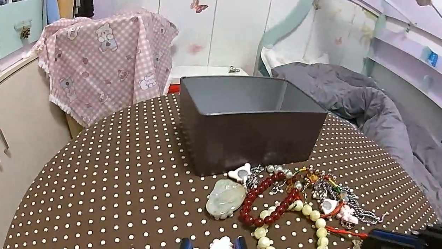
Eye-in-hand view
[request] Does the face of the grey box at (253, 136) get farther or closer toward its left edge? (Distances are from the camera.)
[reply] Closer
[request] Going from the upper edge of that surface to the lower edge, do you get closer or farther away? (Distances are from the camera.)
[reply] Farther away
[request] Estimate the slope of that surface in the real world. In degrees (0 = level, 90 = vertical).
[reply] 90°
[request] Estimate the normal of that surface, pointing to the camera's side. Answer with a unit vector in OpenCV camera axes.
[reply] (0.32, 0.51, -0.80)
